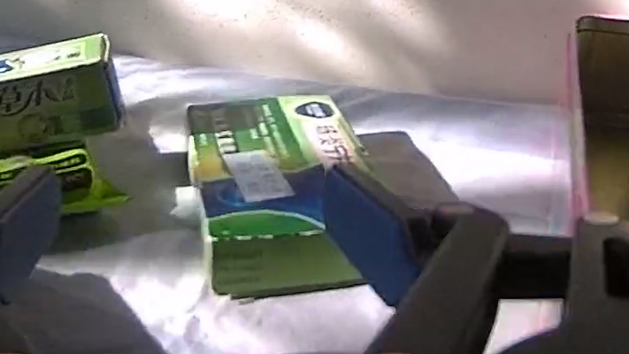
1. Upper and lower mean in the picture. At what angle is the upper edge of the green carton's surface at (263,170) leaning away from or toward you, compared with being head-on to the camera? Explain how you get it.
Normal (right, down, forward): x=0.04, y=-0.86, z=-0.51
Result: Away by 60°
